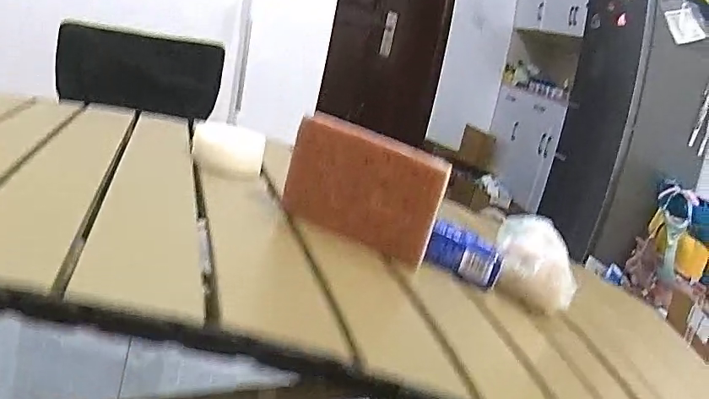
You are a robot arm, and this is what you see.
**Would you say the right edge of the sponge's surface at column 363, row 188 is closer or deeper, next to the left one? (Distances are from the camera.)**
Closer

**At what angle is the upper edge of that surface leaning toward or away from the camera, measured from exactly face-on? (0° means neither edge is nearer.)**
Toward the camera by 5°

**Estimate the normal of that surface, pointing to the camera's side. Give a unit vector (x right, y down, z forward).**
[-0.20, 0.11, -0.97]

